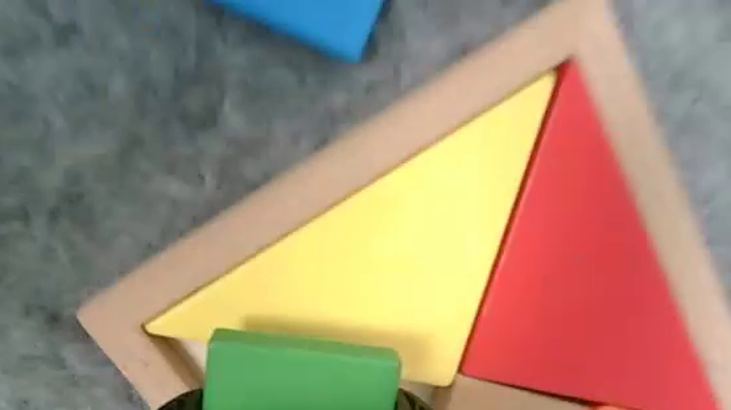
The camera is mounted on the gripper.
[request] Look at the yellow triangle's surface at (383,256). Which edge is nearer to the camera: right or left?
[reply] left
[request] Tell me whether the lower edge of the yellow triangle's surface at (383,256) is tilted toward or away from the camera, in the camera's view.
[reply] away
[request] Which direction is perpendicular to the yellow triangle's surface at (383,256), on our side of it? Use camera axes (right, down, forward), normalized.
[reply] (0.18, 0.15, -0.97)
